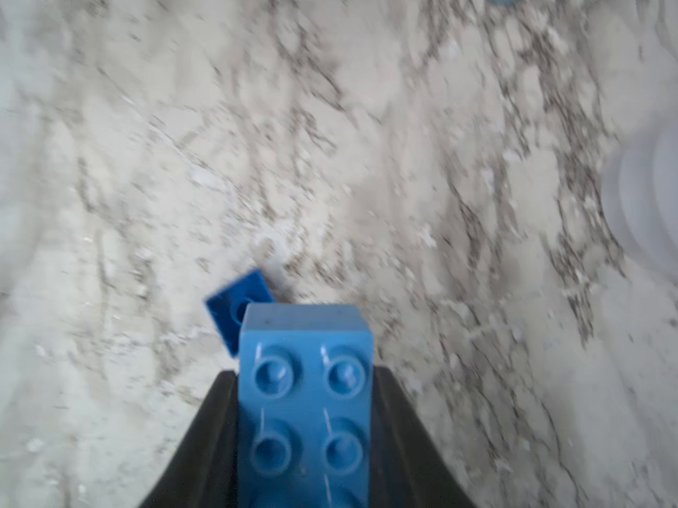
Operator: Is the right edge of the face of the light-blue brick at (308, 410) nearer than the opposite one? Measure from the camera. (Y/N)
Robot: N
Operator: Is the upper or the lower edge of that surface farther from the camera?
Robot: the lower edge
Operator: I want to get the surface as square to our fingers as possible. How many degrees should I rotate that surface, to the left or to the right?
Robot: turn it to the left by 7 degrees
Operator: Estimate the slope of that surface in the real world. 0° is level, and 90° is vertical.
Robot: 6 degrees
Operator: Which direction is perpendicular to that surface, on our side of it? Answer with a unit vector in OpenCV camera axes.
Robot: (0.22, 0.09, -0.97)
